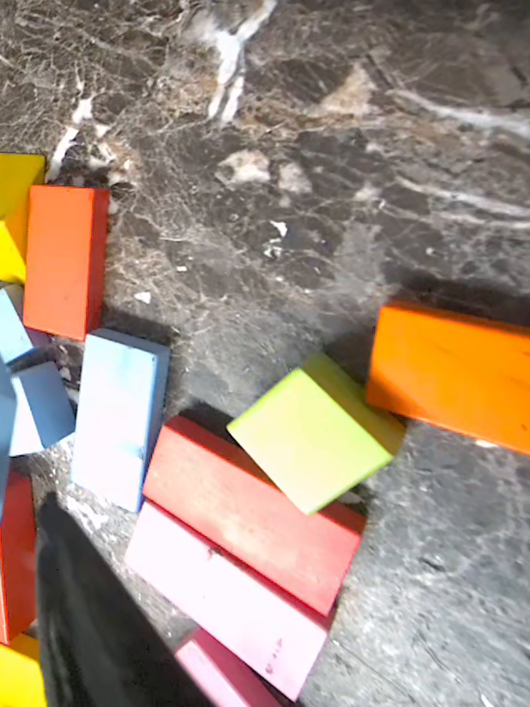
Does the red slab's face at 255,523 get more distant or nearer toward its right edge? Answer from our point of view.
nearer

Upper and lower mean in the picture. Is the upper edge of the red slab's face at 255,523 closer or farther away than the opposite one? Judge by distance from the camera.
closer

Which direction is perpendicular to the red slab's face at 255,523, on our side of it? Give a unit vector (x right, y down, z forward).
[-0.26, 0.20, -0.94]

